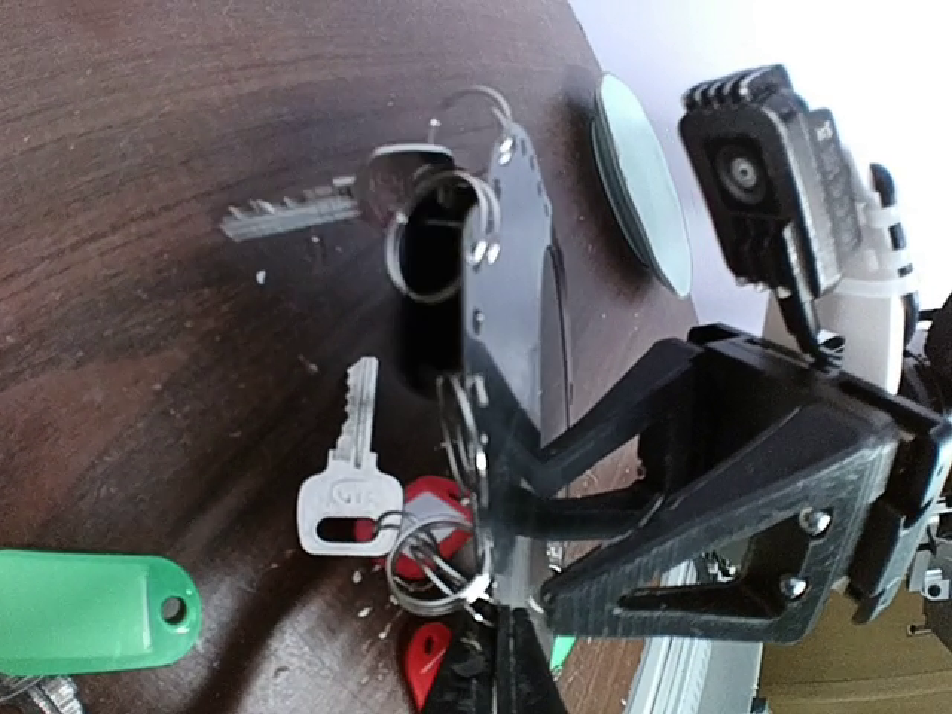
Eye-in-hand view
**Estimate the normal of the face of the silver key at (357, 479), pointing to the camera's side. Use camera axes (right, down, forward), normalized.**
[0.62, -0.35, -0.70]

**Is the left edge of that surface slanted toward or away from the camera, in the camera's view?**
toward the camera

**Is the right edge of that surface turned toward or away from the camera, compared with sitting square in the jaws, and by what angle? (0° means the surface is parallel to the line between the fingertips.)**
away from the camera by 41 degrees

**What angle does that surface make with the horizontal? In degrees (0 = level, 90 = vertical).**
14 degrees

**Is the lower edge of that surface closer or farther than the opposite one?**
closer

